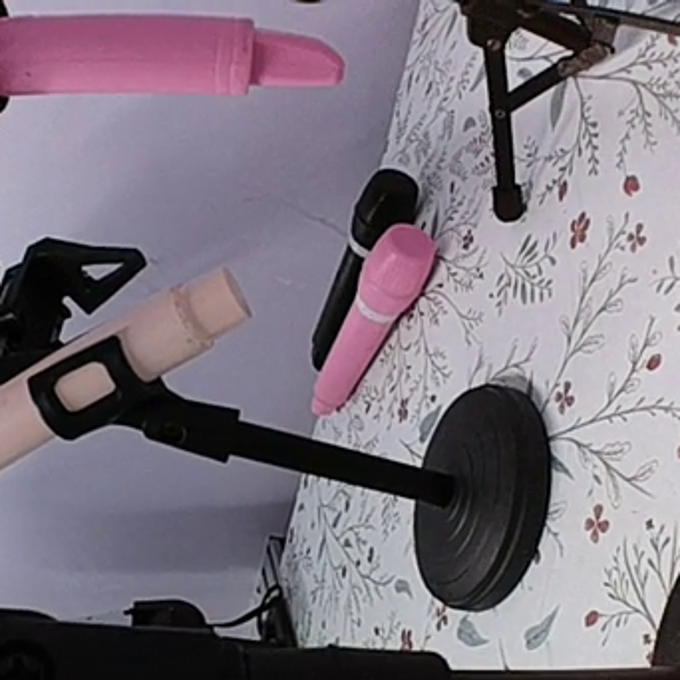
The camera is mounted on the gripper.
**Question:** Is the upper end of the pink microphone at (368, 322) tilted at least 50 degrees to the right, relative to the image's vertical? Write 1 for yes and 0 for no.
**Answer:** 0

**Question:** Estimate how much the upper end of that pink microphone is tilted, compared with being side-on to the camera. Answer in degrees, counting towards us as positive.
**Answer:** 51

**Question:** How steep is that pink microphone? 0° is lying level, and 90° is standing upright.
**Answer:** 3 degrees

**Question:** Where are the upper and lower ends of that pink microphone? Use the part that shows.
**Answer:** (418, 228) and (319, 415)

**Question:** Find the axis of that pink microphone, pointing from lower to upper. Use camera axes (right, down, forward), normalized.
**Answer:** (0.27, -0.56, -0.78)

